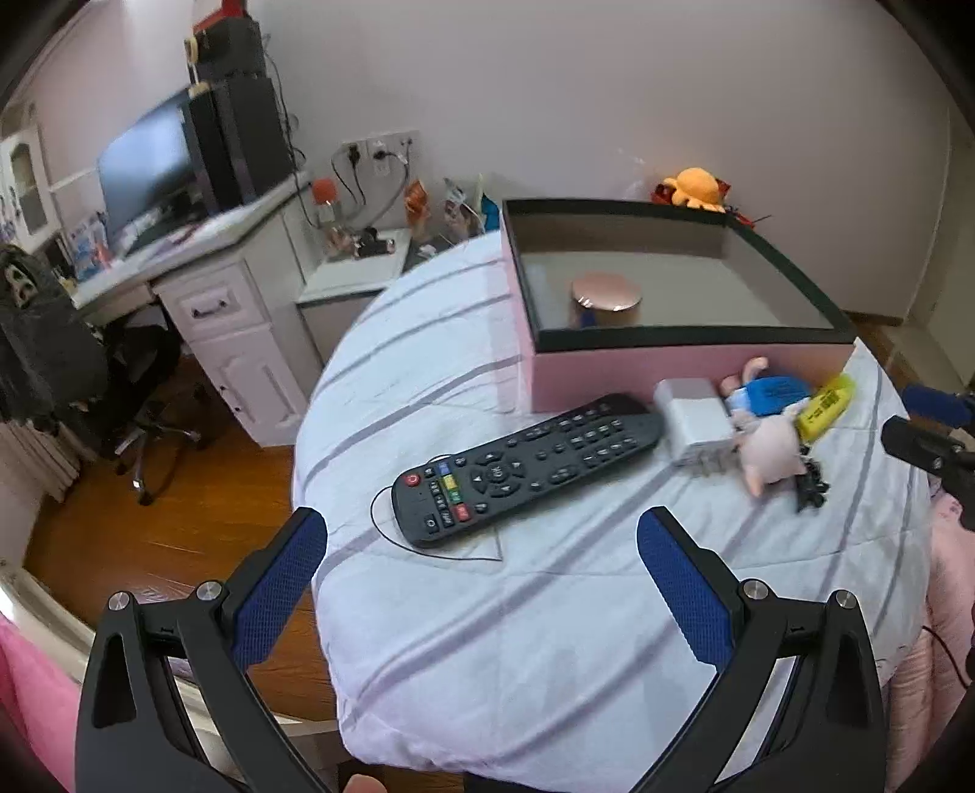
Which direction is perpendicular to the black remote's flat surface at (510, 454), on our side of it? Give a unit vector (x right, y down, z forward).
x=-0.07, y=-0.69, z=-0.73
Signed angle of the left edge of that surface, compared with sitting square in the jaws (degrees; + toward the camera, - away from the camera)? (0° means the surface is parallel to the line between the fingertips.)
-6
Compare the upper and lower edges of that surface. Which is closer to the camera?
Lower
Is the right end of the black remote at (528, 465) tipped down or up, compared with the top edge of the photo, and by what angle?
23° up
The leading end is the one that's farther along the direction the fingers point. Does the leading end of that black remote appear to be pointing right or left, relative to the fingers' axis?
Right
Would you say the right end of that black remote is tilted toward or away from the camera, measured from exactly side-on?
Away
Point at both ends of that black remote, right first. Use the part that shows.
(657, 406) and (396, 517)
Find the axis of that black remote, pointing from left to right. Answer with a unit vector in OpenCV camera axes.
x=0.92, y=-0.33, z=0.23
